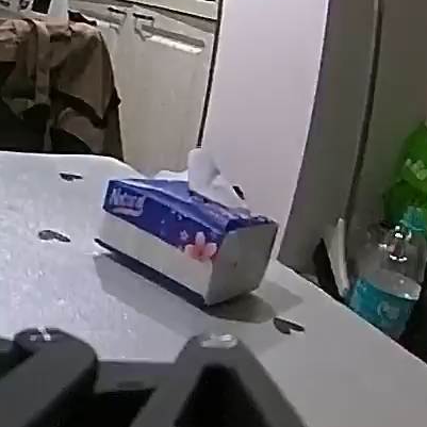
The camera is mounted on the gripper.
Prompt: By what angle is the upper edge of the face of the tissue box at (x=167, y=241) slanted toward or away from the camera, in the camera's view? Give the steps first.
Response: Normal (right, down, forward): x=-0.54, y=0.07, z=-0.84
Result: 6 deg toward

